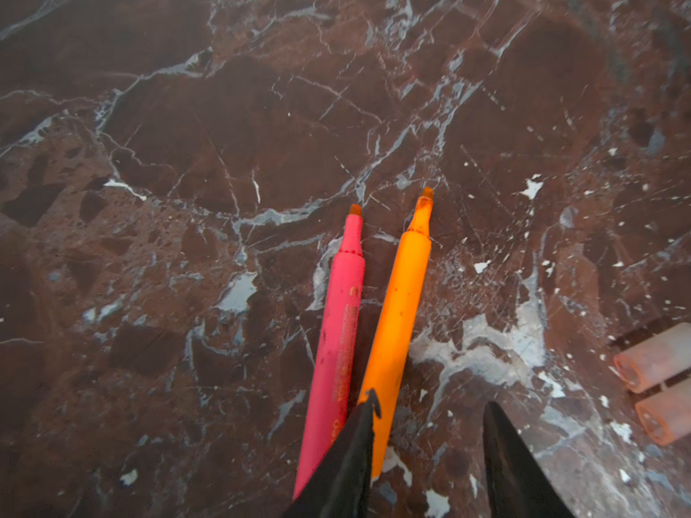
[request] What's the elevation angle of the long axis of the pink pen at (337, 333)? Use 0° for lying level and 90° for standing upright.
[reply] 0°
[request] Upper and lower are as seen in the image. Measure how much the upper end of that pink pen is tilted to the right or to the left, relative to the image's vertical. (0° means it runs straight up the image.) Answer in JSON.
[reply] {"direction": "right", "degrees": 9}
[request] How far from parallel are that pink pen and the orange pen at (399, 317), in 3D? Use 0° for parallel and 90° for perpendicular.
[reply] 6°
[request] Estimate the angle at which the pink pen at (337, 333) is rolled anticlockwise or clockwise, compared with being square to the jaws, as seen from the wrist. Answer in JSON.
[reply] {"direction": "clockwise", "degrees": 7}
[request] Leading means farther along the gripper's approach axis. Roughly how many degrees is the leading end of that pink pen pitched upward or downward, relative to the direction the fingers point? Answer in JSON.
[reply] {"direction": "up", "degrees": 45}
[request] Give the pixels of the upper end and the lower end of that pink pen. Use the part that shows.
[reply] (357, 204) and (311, 498)
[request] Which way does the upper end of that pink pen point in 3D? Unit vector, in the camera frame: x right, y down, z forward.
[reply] [0.15, -0.96, 0.24]
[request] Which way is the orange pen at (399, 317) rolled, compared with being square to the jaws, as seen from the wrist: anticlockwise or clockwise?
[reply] clockwise
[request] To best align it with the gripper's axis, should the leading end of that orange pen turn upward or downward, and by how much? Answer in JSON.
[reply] {"turn": "down", "degrees": 46}
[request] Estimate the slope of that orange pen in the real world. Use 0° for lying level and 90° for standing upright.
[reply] 1°
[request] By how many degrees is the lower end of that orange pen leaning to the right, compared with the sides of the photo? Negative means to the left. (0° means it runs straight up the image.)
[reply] -11
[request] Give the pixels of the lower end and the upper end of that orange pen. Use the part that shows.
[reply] (367, 476) and (425, 187)
